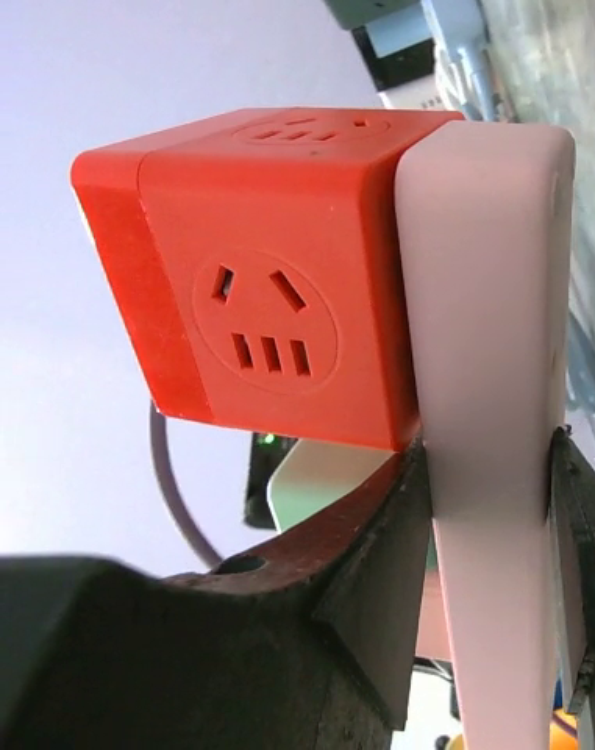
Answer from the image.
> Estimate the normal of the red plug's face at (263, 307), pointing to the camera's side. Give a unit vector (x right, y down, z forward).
[-0.49, 0.55, -0.67]
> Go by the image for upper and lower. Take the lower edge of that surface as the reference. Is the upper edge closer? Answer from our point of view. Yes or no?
yes
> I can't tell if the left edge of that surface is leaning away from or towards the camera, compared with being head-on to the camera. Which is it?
away
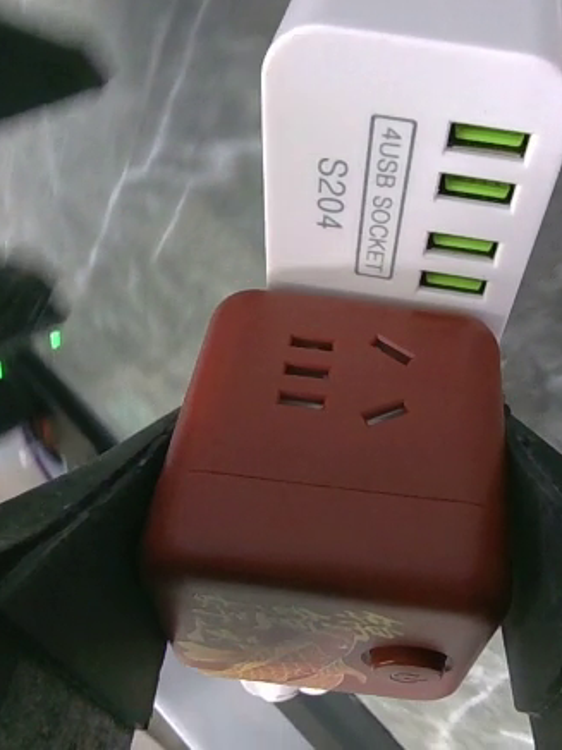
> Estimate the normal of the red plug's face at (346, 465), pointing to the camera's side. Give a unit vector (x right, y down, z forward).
[-0.05, -0.56, -0.83]
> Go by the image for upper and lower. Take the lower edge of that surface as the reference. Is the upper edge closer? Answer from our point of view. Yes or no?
no
